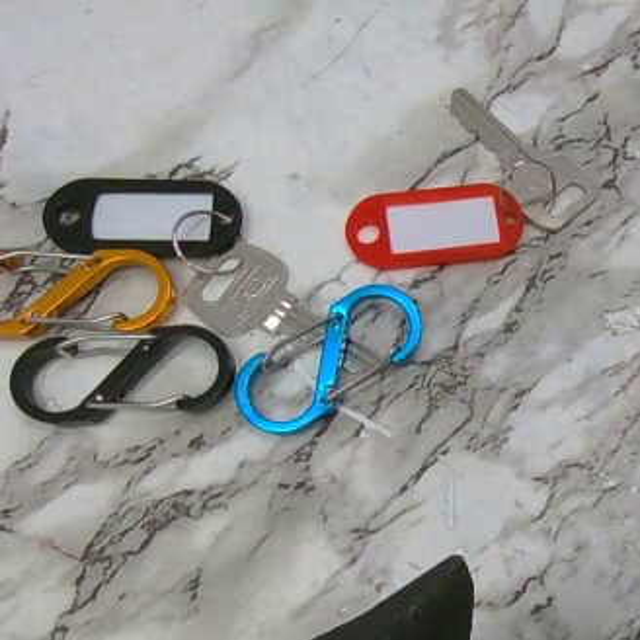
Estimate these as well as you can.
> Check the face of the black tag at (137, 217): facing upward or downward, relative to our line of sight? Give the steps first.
Normal (right, down, forward): (-0.24, -0.41, -0.88)
Result: upward
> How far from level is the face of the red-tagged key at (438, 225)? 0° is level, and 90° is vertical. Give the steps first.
Normal (right, down, forward): (-0.25, -0.37, -0.90)
Up: (-0.21, -0.40, -0.90)
Result: 3°
